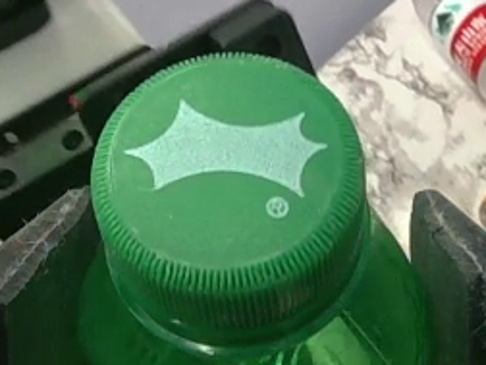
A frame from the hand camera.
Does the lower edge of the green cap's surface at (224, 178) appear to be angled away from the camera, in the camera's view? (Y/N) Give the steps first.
Normal (right, down, forward): [-0.06, -0.53, -0.85]
Result: N
